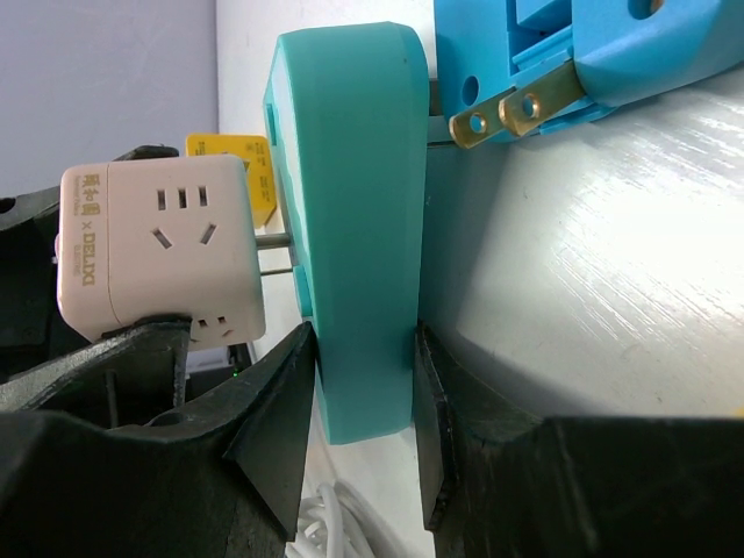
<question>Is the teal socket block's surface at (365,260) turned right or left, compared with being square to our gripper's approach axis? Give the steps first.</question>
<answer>Normal (right, down, forward): x=0.19, y=0.53, z=-0.82
Fingers: x=0.02, y=-0.77, z=0.64
Result: right</answer>
